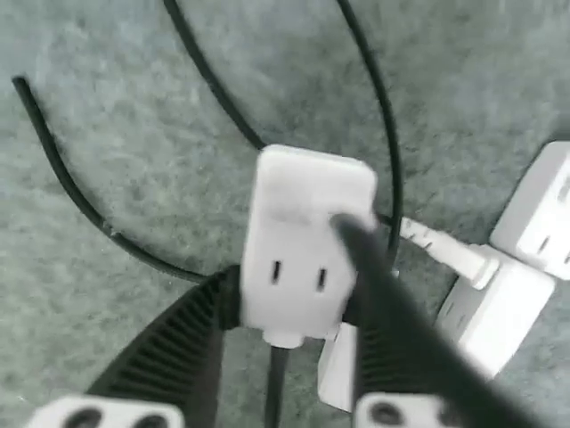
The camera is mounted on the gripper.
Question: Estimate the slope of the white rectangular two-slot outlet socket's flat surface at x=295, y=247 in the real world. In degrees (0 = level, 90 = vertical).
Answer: 9°.

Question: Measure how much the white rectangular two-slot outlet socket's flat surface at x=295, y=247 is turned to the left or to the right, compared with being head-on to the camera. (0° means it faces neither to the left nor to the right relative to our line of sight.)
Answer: To the left by 4°.

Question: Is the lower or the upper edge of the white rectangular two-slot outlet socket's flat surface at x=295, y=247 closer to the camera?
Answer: The upper edge.

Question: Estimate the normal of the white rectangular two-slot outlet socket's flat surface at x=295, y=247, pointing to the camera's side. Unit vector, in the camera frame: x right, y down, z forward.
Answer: [-0.09, 0.28, -0.95]

